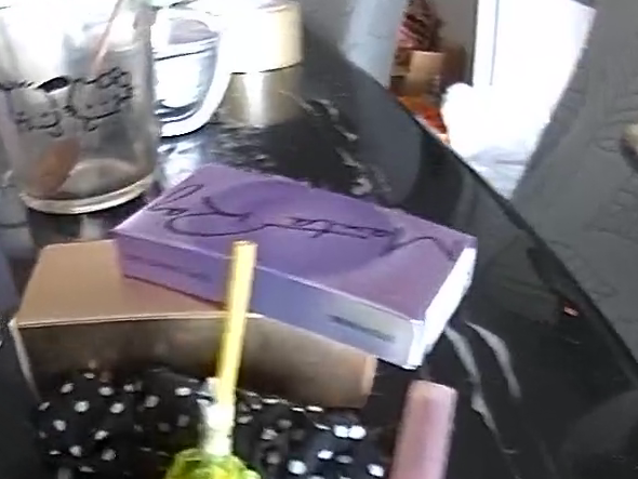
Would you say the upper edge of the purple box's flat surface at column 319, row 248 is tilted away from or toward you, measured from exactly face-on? Away from me
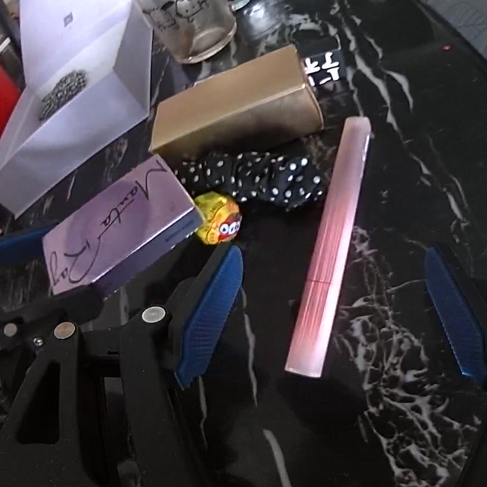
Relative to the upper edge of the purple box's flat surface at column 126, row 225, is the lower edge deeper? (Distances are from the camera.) No
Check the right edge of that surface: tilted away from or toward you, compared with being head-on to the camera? Toward me
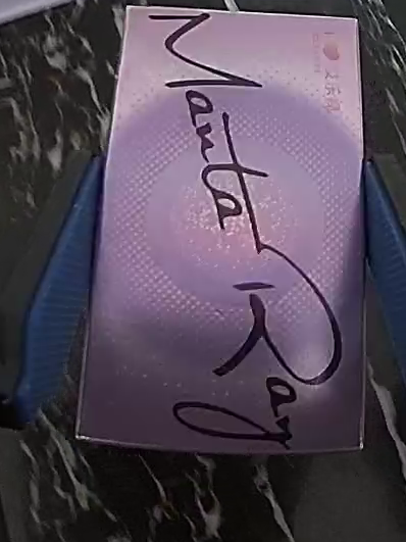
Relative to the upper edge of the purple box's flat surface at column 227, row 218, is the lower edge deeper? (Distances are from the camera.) No
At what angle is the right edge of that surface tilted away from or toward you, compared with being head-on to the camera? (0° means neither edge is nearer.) 2 degrees away from me
